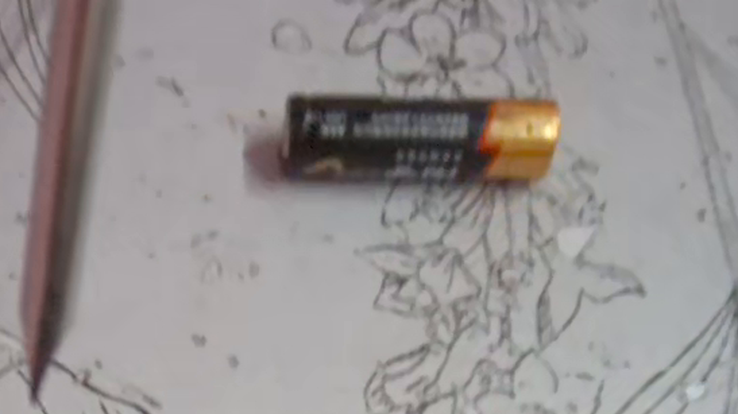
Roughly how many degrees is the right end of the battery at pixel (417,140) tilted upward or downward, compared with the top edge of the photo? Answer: 1° down.
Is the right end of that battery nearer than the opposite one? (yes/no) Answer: No.
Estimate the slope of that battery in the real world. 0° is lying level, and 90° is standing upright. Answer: 0°.
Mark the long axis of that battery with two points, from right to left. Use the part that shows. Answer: (559,144) and (282,137)
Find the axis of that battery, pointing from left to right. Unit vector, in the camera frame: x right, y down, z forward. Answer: (0.98, 0.06, 0.19)
